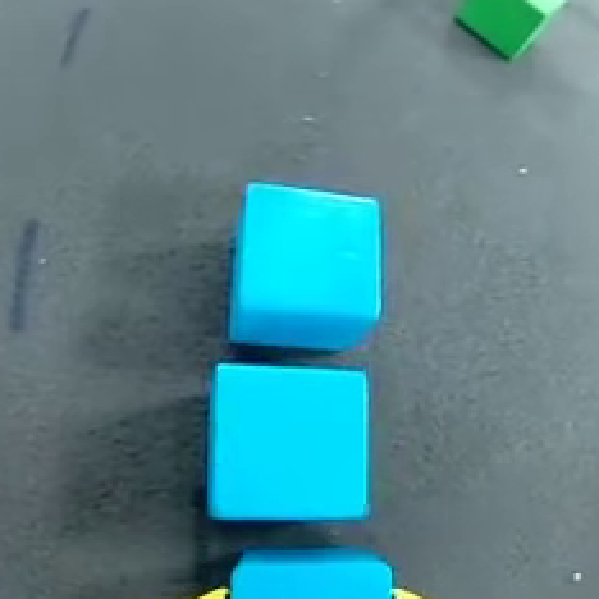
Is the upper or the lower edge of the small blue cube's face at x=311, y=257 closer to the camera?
The lower edge.
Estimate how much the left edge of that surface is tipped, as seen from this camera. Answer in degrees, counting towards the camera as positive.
13
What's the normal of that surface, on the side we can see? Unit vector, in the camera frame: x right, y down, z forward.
[0.19, -0.31, -0.93]
